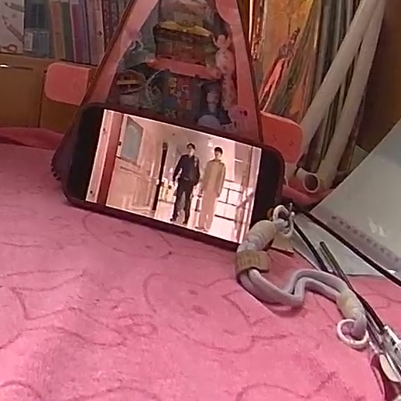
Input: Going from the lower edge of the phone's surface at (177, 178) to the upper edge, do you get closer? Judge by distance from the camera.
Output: No
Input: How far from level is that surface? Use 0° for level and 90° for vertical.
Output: 64 degrees
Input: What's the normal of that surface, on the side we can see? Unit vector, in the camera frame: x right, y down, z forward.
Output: (0.11, -0.20, -0.97)
